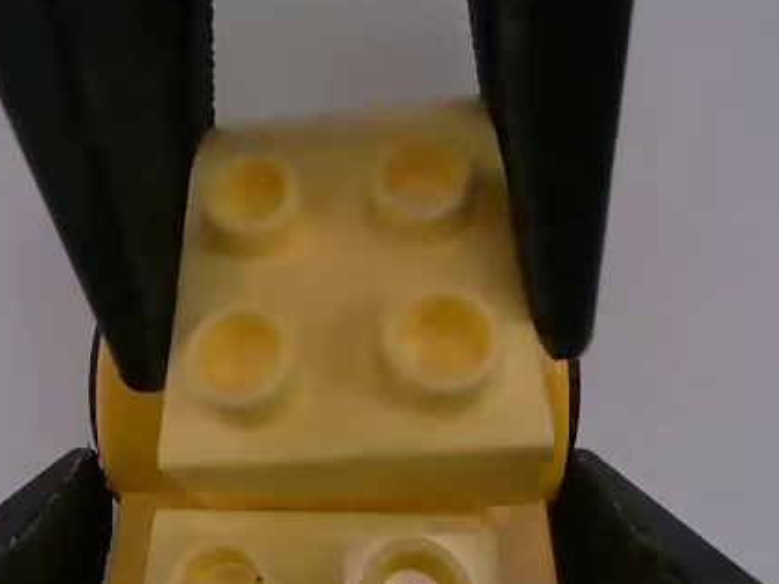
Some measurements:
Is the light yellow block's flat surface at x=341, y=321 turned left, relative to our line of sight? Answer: Yes.
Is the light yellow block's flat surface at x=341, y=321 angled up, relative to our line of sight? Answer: Yes.
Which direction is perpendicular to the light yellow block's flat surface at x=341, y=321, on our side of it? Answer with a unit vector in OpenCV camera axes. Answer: (-0.08, -0.34, -0.94)
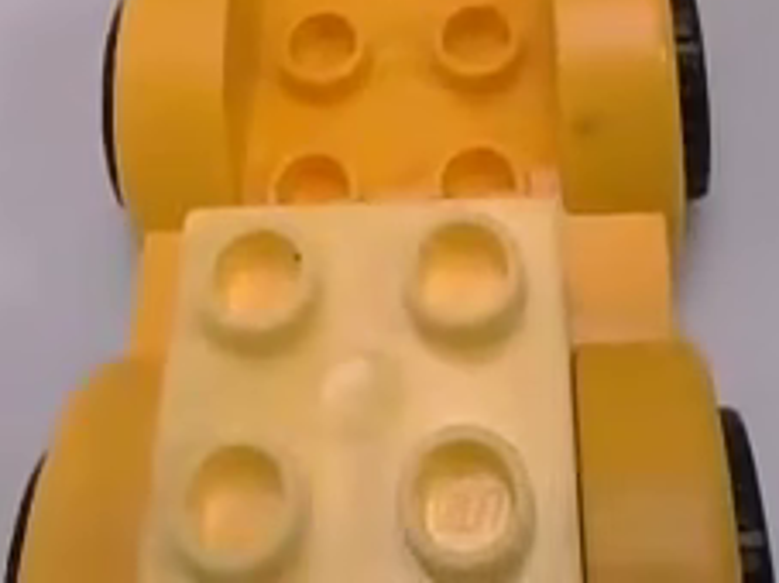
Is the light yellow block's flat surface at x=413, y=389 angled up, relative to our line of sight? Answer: Yes.
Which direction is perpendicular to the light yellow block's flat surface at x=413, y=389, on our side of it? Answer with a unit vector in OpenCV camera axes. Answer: (-0.04, -0.33, -0.94)
